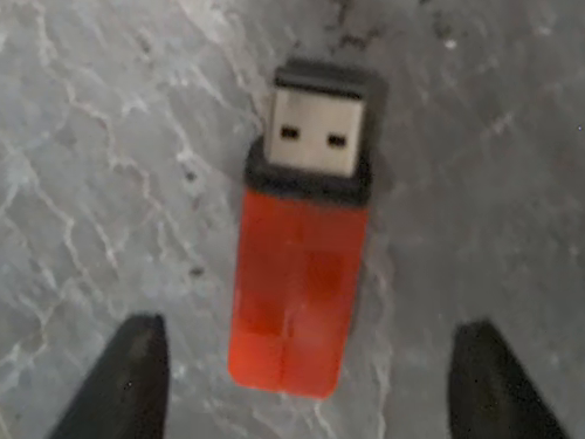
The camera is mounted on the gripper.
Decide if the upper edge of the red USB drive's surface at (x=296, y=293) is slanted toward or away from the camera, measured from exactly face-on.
toward
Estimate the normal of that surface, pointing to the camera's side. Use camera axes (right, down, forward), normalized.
x=-0.09, y=0.72, z=-0.68
